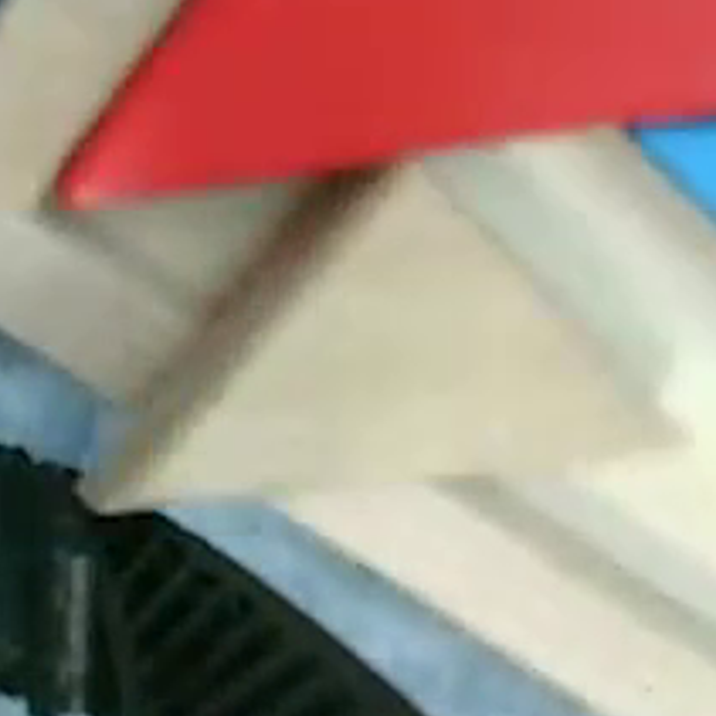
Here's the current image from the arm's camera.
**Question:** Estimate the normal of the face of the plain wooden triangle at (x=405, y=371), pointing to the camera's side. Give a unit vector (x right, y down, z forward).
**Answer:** [0.28, 0.47, -0.83]

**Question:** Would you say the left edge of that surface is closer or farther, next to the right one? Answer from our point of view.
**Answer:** Closer.

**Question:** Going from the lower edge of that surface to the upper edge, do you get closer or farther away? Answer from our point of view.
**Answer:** Closer.

